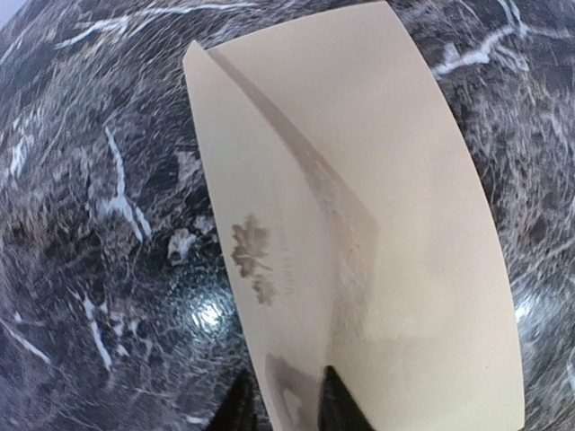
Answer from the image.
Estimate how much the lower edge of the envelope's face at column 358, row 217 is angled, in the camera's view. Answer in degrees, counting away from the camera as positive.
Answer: -8
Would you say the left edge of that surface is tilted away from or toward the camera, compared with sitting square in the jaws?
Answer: Away.
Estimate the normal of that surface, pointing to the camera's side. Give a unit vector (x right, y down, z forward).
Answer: [-0.17, -0.14, -0.98]
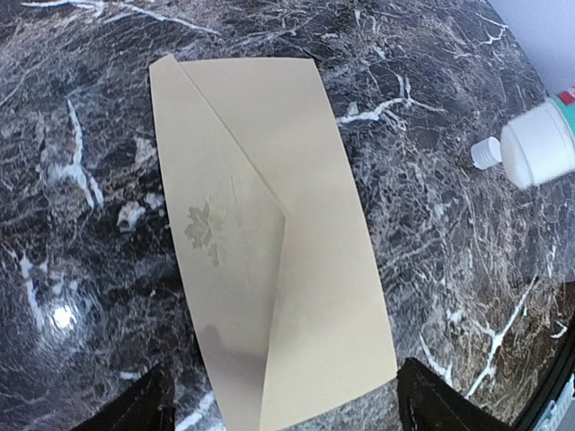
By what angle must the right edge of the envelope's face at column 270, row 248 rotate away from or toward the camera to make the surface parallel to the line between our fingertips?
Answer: Turn it toward the camera by 18 deg.
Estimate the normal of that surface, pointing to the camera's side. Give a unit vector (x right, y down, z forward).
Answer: [0.31, -0.21, -0.93]
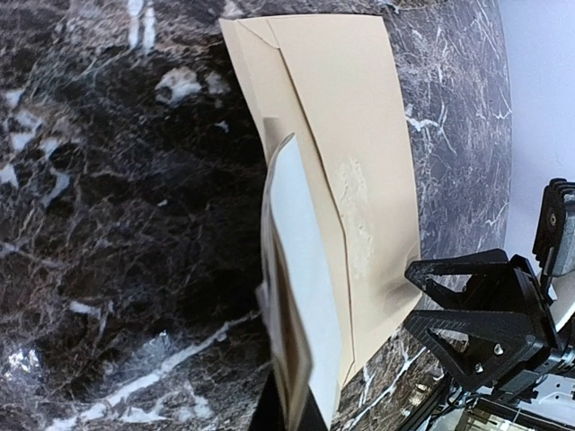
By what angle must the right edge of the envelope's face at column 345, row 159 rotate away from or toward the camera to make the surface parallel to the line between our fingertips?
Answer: Turn it toward the camera by 39 deg.
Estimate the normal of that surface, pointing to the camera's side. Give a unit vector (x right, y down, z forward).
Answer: [0.64, 0.15, -0.75]
